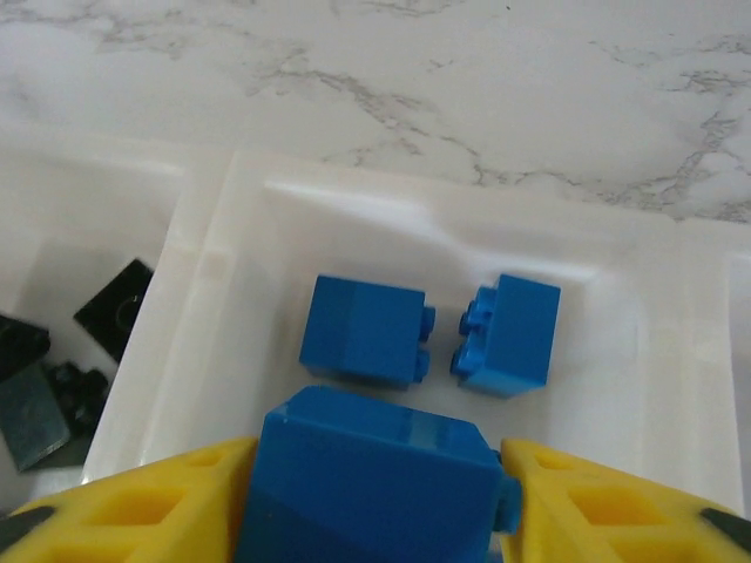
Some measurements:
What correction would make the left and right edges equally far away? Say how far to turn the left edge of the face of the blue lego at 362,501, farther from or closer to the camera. Turn it closer to the camera by 5 degrees.
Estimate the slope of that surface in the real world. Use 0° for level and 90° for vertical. 17 degrees.
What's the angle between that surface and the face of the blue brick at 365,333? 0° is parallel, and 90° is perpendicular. 16 degrees.
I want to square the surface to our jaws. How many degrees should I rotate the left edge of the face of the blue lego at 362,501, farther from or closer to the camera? Turn it closer to the camera by 3 degrees.
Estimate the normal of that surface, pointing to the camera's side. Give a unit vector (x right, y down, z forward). (-0.06, -0.07, -1.00)
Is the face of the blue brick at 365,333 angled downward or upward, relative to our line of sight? Up.
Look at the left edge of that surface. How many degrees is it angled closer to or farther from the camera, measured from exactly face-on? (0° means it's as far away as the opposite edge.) Farther by 1 degree.
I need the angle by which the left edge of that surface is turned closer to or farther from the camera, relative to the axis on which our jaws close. Closer by 1 degree.
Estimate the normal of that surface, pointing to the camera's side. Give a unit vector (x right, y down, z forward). (0.00, -0.33, -0.94)
